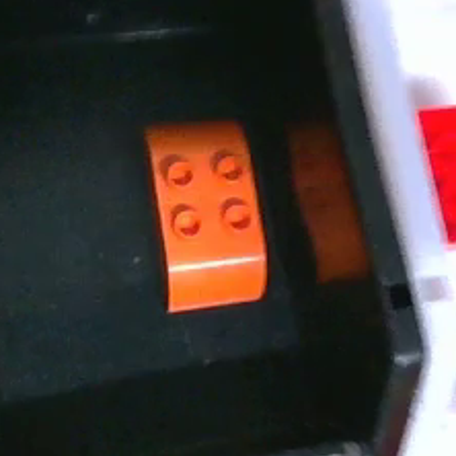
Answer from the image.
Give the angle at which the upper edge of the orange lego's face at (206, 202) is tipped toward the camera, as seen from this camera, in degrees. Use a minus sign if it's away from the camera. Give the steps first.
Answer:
Normal (right, down, forward): x=0.17, y=-0.24, z=-0.96
Result: -16
